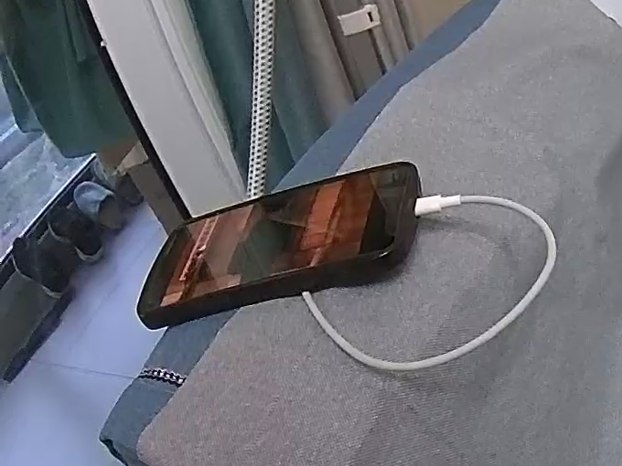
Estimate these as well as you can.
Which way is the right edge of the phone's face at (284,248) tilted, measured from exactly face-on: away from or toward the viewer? toward the viewer
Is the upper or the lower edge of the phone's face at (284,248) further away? the upper edge
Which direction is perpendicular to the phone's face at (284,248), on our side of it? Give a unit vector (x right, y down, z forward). x=-0.39, y=-0.75, z=-0.54
